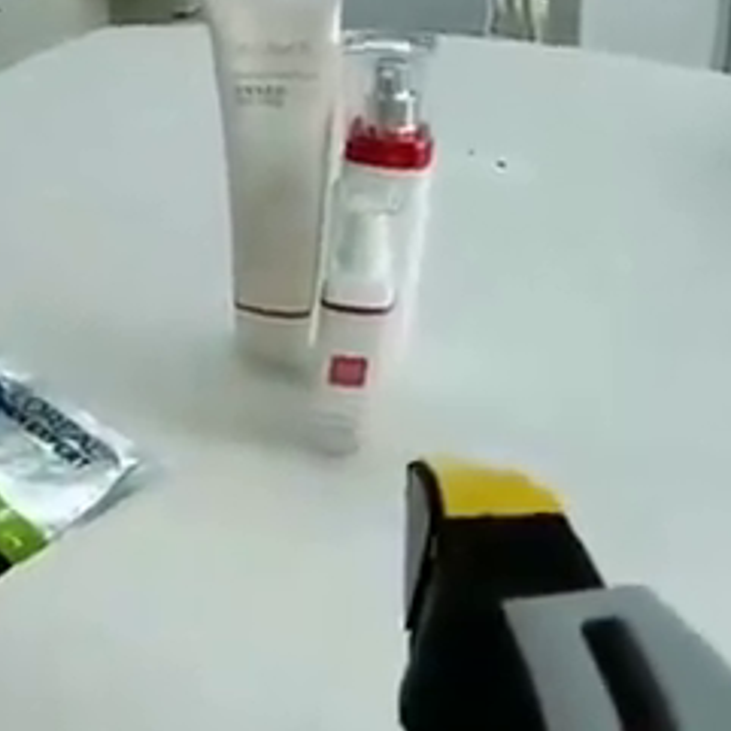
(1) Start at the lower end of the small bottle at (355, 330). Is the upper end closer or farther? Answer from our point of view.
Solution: closer
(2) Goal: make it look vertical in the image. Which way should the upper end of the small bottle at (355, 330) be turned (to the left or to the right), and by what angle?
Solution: turn it left by 9 degrees
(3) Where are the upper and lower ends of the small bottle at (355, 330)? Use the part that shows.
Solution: (372, 205) and (331, 453)
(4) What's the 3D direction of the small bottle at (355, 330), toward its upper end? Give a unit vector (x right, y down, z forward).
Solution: [0.14, -0.81, -0.57]
